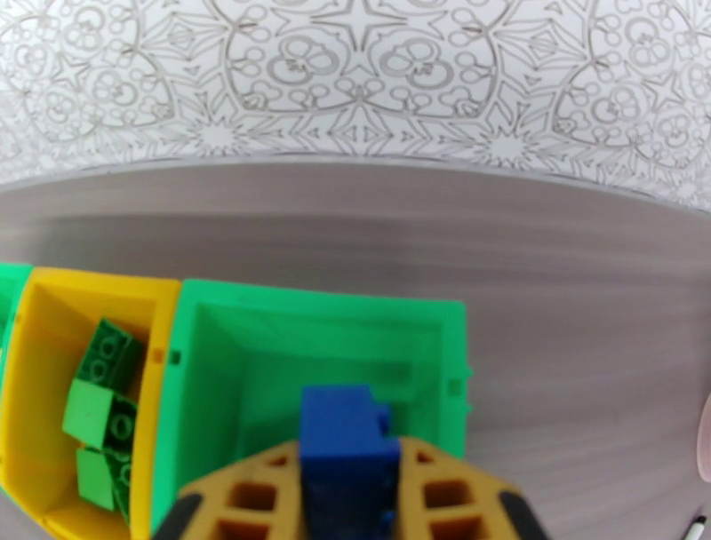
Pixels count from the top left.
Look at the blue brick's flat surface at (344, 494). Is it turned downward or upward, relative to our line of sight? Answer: Down.
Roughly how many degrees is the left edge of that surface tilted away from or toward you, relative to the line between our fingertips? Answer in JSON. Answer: {"direction": "toward", "degrees": 7}
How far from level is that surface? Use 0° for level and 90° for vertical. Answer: 40 degrees.
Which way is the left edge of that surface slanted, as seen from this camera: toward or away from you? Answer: Toward.
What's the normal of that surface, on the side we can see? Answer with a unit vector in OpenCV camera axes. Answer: [0.13, 0.25, -0.96]
